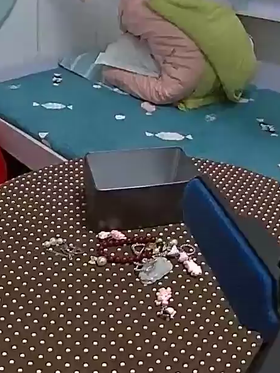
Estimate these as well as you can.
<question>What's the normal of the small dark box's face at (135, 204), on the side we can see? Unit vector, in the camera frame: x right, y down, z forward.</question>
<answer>x=0.28, y=0.55, z=-0.79</answer>
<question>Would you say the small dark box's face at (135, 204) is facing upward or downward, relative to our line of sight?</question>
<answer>down</answer>
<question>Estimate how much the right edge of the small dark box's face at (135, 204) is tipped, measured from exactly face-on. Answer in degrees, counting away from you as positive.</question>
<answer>19</answer>
